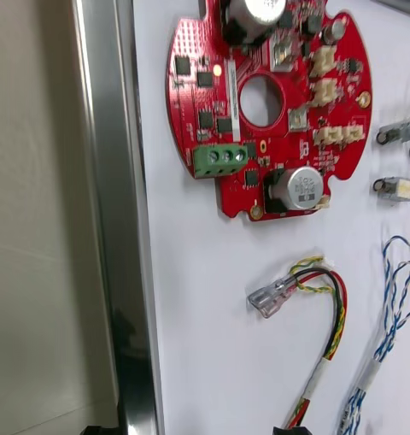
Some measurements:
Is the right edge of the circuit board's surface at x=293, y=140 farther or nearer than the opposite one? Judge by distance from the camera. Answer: farther
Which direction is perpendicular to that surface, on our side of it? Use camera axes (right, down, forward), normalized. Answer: x=0.32, y=0.05, z=-0.95
